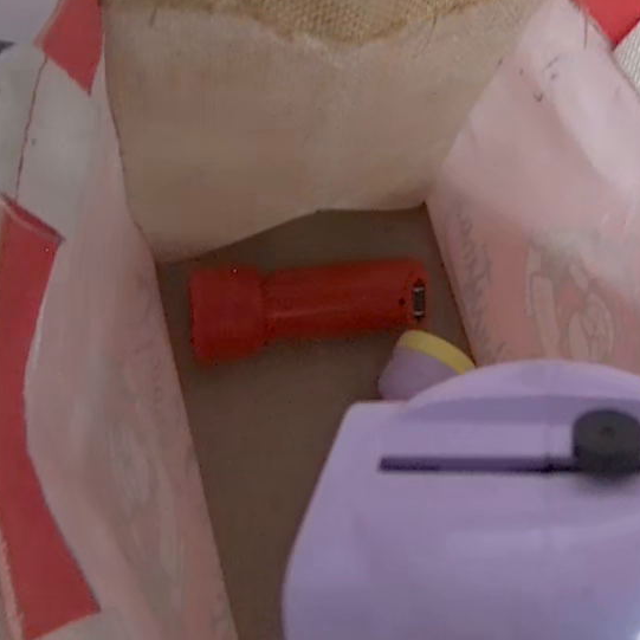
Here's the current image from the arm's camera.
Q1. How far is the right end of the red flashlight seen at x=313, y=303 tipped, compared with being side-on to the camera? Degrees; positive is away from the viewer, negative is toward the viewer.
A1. 14

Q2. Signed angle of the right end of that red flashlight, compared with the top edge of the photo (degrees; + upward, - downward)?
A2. 8

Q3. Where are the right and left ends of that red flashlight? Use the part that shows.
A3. x=428, y=288 and x=189, y=320

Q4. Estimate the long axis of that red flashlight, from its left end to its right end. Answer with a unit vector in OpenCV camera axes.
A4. (0.96, -0.12, 0.25)

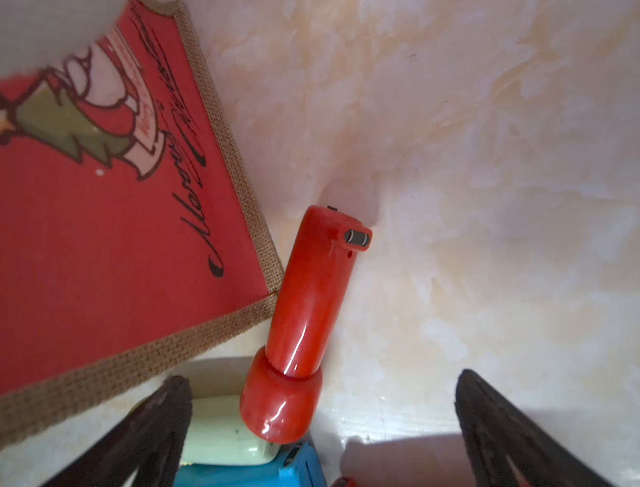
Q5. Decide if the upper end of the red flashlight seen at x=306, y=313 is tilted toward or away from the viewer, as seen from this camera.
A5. Toward

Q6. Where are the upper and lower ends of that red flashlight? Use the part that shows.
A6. x=339, y=210 and x=266, y=440

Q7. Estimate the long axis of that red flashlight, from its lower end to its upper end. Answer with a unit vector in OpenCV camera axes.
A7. (0.32, -0.94, -0.11)

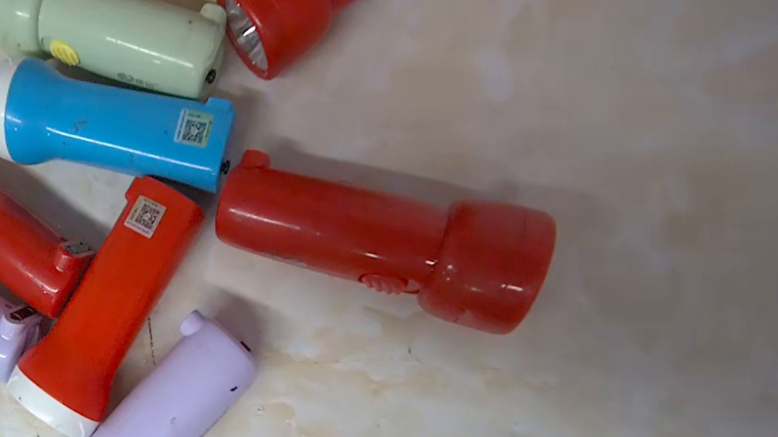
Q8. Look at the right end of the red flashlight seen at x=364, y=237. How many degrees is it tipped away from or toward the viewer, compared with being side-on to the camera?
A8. Toward by 1 degree

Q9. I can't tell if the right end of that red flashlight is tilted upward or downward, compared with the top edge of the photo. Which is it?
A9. Down

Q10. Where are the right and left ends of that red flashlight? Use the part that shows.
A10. x=541, y=286 and x=220, y=197

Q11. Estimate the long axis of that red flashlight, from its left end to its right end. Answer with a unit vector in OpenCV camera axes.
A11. (0.96, 0.30, 0.00)

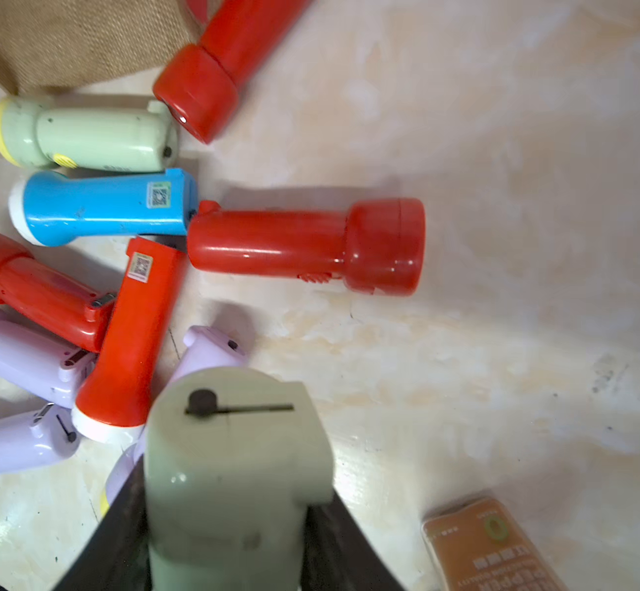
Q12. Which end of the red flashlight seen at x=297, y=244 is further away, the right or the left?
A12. Left

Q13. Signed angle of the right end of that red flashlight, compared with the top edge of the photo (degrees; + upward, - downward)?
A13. -2

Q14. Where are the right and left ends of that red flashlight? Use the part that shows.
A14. x=424, y=249 and x=187, y=240

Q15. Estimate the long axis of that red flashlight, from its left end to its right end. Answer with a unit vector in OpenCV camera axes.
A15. (0.99, 0.09, -0.11)

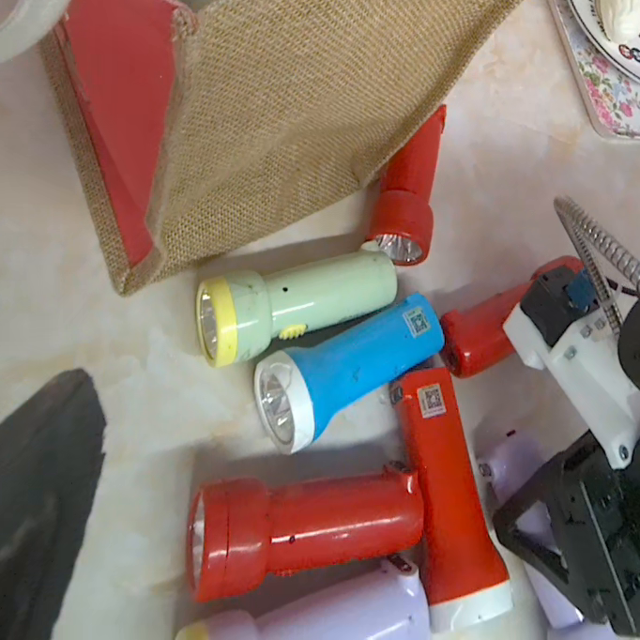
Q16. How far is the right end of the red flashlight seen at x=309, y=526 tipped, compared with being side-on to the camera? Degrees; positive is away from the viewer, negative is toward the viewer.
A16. 23

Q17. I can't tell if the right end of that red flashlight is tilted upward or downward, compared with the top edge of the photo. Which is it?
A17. Up

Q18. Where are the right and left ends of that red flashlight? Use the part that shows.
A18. x=423, y=500 and x=187, y=554

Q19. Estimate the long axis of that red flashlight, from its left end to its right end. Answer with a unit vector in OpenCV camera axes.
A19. (0.91, -0.02, 0.41)

